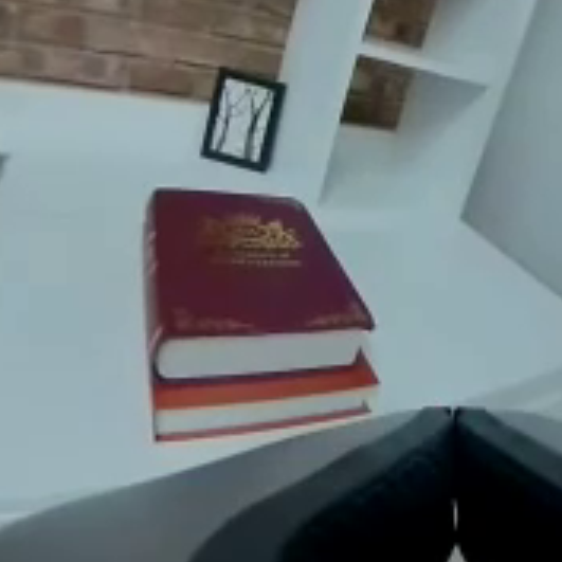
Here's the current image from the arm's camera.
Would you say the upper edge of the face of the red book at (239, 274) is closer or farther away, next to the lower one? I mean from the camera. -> Farther away.
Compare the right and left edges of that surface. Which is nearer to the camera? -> The left edge.
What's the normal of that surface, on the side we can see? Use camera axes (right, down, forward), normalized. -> x=0.15, y=-0.82, z=-0.56
